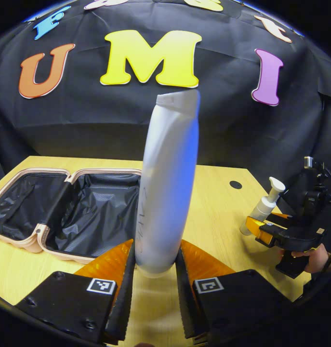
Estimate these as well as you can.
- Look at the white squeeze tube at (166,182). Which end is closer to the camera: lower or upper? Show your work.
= Ends: upper (178,87); lower (151,277)
Axis, lower to upper (right, down, forward): x=0.11, y=-0.96, z=-0.24
Result: Upper.
